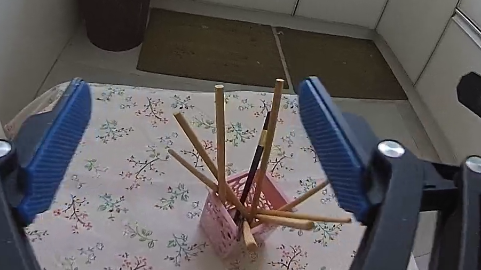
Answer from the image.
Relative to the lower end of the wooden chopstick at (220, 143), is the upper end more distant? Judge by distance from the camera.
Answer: No.
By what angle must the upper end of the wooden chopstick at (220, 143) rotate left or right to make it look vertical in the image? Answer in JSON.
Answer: {"turn": "right", "degrees": 1}
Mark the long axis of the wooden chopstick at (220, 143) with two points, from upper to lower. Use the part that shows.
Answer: (219, 84) and (222, 201)
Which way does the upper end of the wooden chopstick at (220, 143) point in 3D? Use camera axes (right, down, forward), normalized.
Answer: [0.00, -0.82, -0.57]
